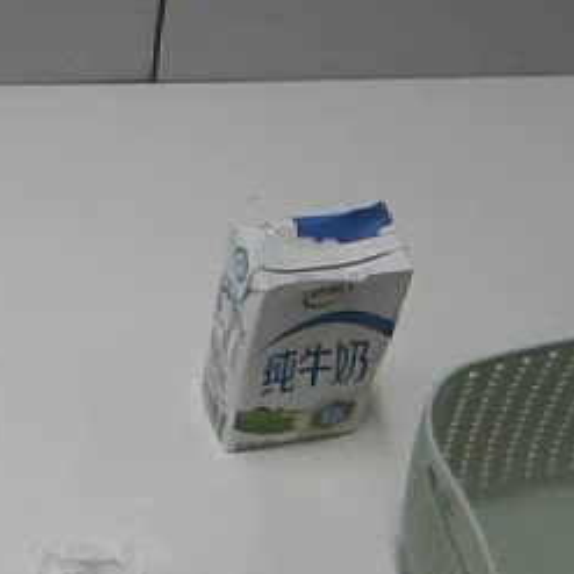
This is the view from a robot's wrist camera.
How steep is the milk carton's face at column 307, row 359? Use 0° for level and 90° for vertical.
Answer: 80°
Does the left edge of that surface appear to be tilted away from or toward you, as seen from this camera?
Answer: Toward me
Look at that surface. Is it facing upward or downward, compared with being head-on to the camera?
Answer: Downward
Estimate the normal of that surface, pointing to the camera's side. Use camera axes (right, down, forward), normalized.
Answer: [0.36, 0.59, -0.72]
